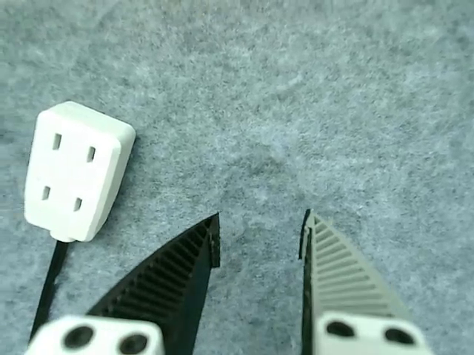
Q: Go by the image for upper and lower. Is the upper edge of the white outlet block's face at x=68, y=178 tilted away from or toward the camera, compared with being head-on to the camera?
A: toward
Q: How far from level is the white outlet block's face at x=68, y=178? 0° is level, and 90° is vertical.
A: 2 deg
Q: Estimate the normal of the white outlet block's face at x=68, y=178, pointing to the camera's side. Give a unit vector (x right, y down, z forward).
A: [0.00, 0.35, -0.94]
